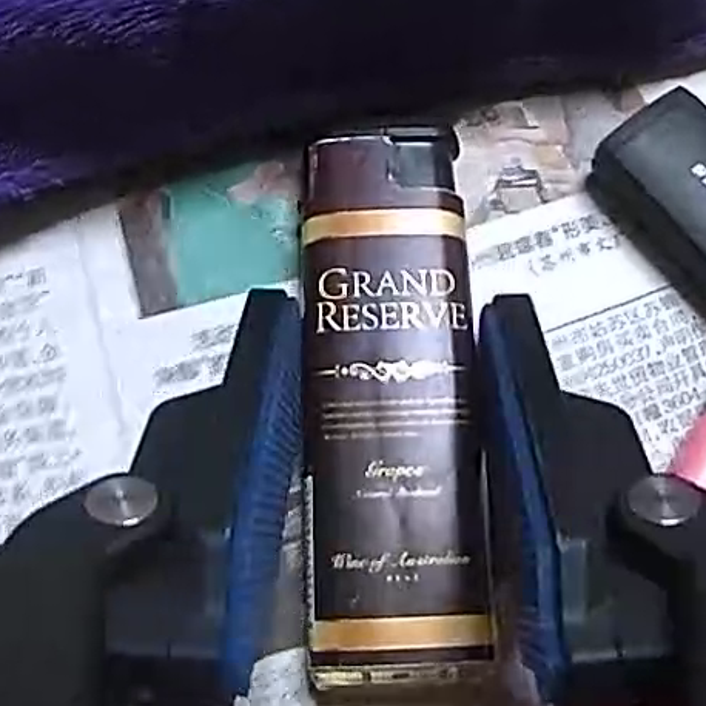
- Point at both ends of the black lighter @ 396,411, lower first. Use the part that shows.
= 399,693 and 393,125
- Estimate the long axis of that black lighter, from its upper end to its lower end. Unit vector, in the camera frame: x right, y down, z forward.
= (-0.01, 0.95, -0.31)
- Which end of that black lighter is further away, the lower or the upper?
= Upper.
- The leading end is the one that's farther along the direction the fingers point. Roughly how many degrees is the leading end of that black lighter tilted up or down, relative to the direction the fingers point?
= 40 degrees up.
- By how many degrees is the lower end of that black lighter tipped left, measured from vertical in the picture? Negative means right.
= -1
